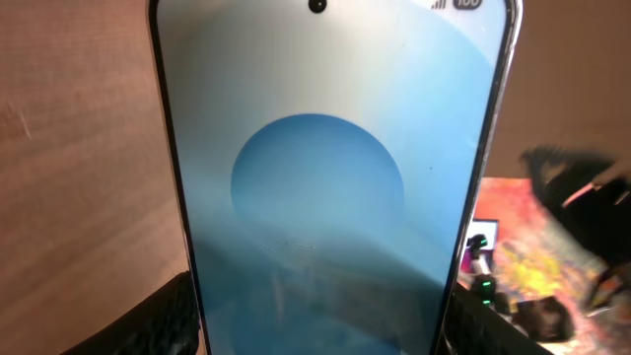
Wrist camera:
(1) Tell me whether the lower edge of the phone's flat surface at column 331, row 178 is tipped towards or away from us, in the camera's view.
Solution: away
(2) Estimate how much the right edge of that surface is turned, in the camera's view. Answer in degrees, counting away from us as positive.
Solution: -2
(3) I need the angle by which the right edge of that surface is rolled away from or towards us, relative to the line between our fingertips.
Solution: 4° towards
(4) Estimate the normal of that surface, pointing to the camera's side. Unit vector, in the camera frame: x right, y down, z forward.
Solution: x=-0.08, y=0.36, z=-0.93
